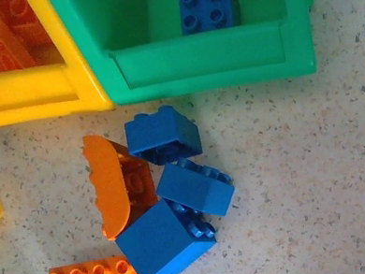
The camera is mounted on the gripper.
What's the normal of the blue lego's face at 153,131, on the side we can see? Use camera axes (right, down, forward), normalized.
[-0.46, -0.27, -0.85]
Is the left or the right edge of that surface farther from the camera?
Left.
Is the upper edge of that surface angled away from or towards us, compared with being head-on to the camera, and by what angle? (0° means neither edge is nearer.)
Away by 19 degrees.
